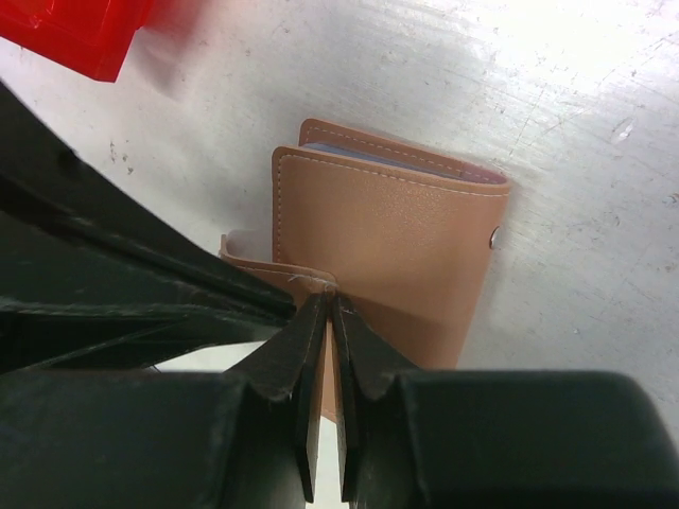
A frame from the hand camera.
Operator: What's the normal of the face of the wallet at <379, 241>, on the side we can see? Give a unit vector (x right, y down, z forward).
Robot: (-0.46, 0.30, -0.84)
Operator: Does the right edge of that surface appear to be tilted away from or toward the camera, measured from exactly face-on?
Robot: toward
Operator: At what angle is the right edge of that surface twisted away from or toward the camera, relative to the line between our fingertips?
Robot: toward by 28 deg
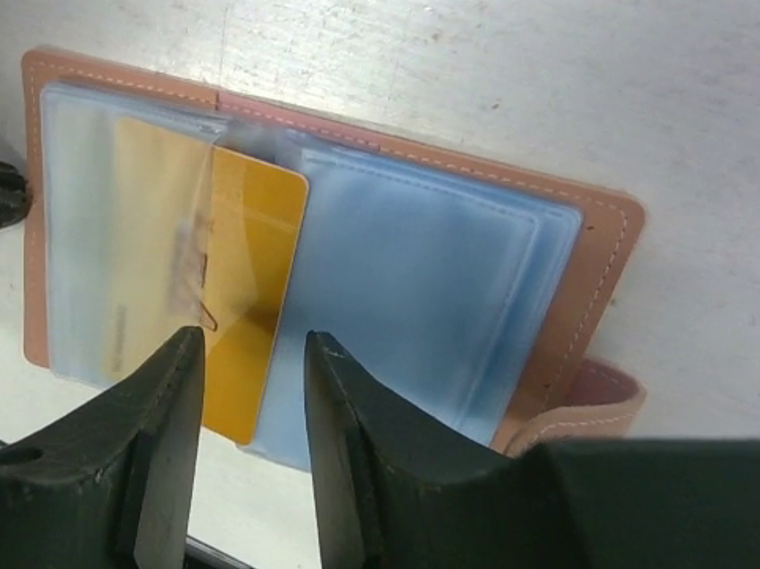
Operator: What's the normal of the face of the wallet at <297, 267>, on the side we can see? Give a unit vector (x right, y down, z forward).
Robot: (-0.16, 0.41, -0.90)
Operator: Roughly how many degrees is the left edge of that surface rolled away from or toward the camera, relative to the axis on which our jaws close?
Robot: away by 19 deg
